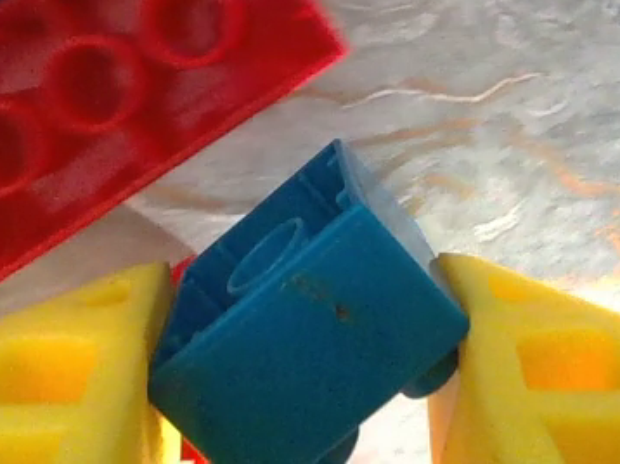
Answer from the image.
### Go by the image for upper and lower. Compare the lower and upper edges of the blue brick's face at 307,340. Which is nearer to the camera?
Upper

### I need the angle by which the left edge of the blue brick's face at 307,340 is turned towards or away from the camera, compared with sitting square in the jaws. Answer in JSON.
{"direction": "towards", "degrees": 4}

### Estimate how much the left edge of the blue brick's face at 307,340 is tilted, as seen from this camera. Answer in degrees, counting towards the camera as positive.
5

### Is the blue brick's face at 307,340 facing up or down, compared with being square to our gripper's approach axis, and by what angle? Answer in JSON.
{"direction": "up", "degrees": 22}

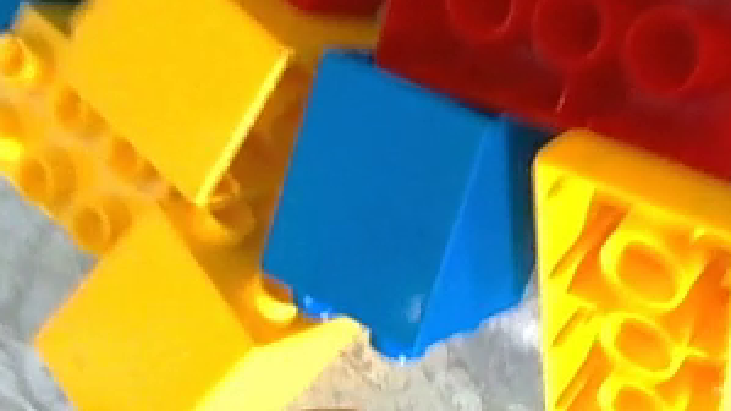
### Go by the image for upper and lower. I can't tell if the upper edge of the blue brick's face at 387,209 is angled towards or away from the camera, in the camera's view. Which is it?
Towards

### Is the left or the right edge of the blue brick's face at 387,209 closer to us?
Right

